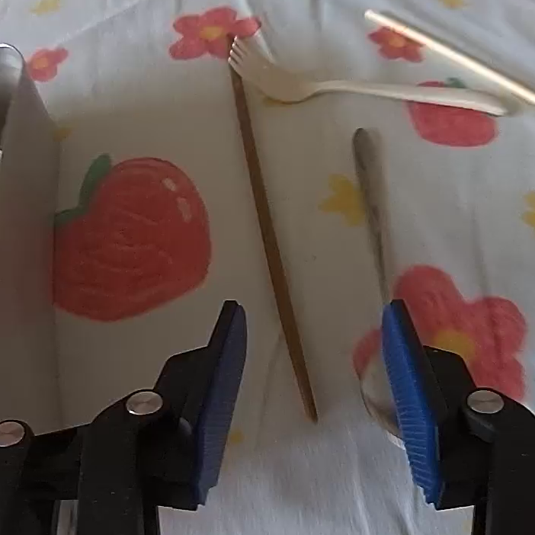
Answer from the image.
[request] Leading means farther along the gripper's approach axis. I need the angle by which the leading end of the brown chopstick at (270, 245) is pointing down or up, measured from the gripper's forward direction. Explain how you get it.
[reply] Ends: upper (233, 65); lower (313, 422)
Axis, lower to upper (right, down, forward): x=-0.19, y=-0.88, z=0.44
Fingers: x=0.09, y=-0.41, z=0.91
Result: 41 deg up
